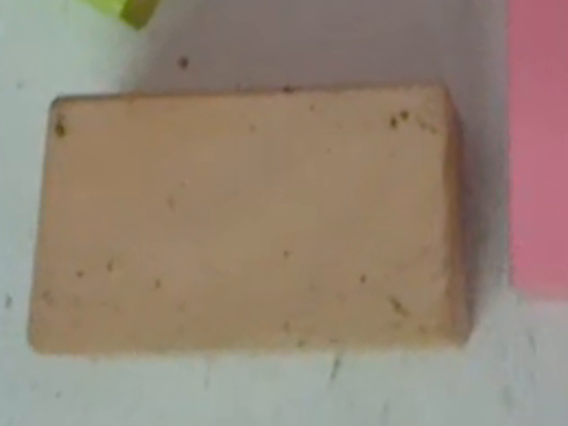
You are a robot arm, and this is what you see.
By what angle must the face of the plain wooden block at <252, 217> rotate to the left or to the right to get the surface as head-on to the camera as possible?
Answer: turn it right by 12°
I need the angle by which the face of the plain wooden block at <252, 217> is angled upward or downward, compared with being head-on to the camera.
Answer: up by 3°
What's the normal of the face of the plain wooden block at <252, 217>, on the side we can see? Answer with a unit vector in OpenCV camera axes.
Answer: [-0.19, -0.06, -0.98]
